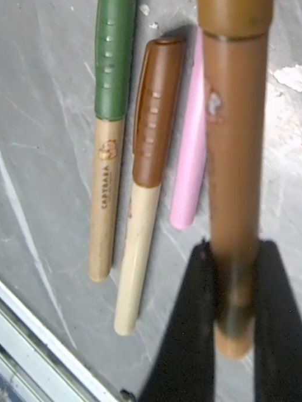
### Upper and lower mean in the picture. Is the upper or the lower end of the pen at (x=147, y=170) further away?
lower

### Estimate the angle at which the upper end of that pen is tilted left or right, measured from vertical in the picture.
right by 7°

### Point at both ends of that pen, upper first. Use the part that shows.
(x=164, y=36) and (x=126, y=335)

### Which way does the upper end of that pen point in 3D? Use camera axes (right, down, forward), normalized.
x=0.09, y=-0.76, z=-0.65

